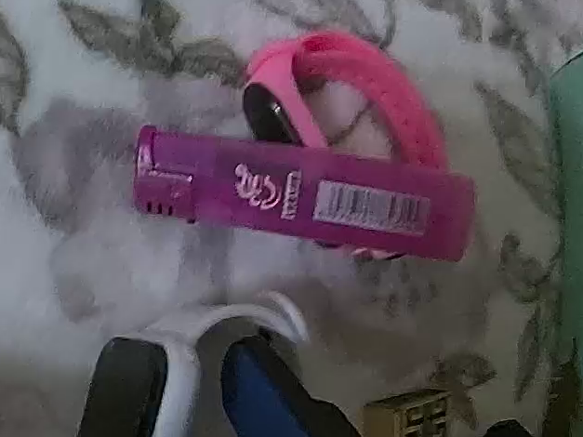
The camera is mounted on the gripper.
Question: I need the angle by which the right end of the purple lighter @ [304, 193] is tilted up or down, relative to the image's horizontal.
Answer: down by 10 deg

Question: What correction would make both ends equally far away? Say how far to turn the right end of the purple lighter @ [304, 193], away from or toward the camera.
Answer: turn it toward the camera by 6 deg

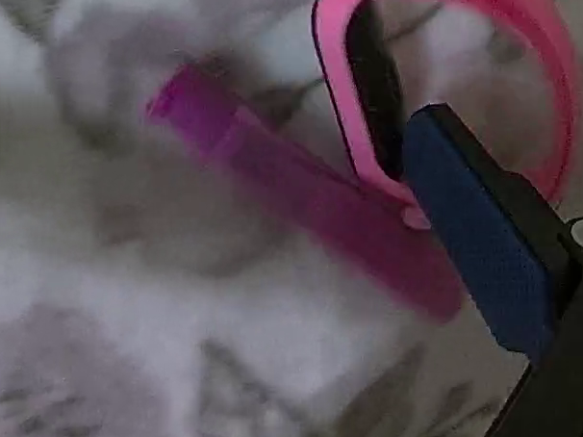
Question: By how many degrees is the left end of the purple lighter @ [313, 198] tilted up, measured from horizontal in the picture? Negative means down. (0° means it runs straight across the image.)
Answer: 36

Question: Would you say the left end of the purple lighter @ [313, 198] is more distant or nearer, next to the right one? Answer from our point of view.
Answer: nearer

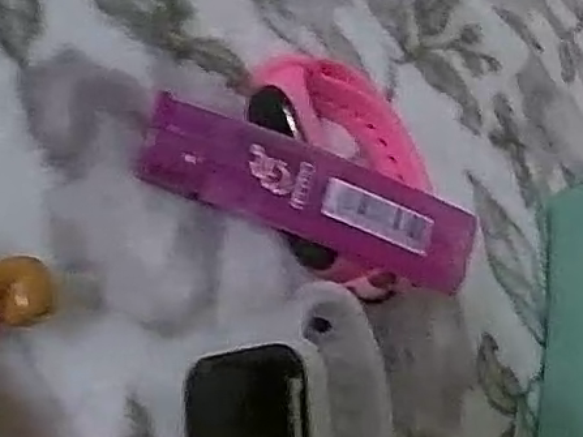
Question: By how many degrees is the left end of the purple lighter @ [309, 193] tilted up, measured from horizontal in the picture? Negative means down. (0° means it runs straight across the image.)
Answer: 23

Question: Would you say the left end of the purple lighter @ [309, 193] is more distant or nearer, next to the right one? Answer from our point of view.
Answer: nearer

